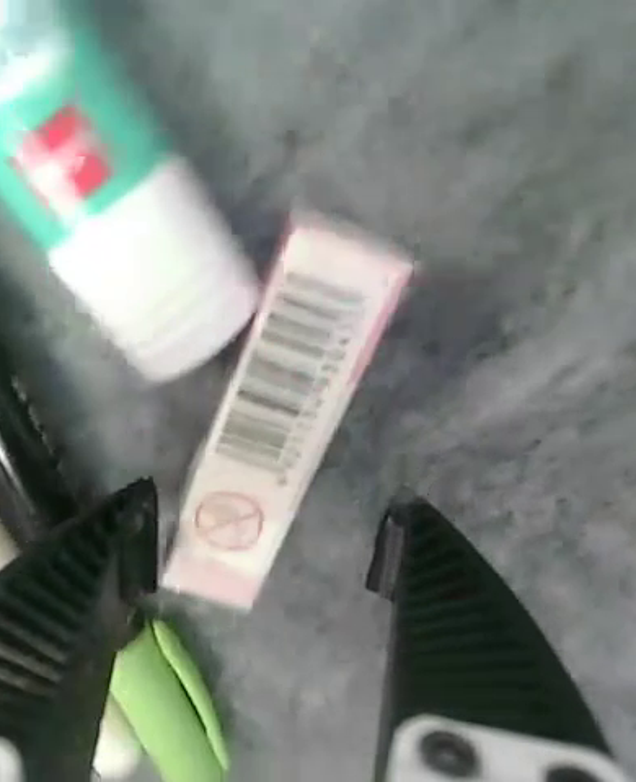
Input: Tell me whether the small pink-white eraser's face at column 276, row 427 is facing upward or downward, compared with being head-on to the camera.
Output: Down
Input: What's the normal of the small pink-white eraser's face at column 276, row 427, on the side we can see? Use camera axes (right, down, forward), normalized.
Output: [0.03, 0.41, -0.91]
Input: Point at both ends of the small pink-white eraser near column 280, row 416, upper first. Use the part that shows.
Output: column 356, row 227 and column 205, row 605
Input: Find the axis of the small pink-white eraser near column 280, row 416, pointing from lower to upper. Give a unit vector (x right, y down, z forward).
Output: [0.36, -0.86, -0.37]
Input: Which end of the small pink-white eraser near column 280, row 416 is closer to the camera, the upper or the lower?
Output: Upper
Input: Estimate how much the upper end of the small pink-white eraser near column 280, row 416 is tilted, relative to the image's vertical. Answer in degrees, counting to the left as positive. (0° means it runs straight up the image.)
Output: -22
